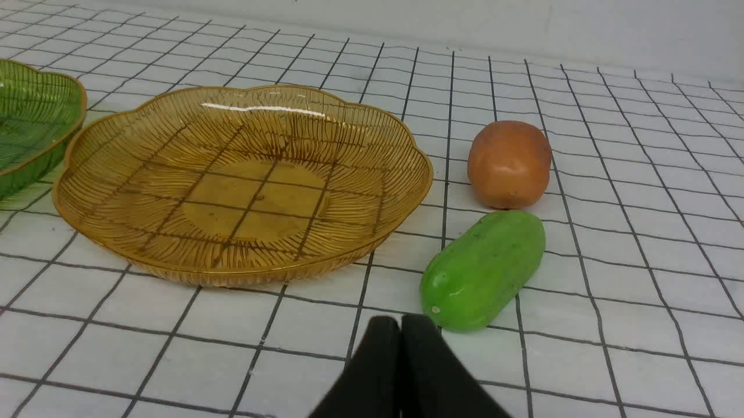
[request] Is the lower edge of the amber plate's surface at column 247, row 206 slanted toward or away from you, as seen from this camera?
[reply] Toward me
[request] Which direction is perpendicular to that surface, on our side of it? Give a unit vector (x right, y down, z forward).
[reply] x=0.08, y=-0.81, z=-0.58
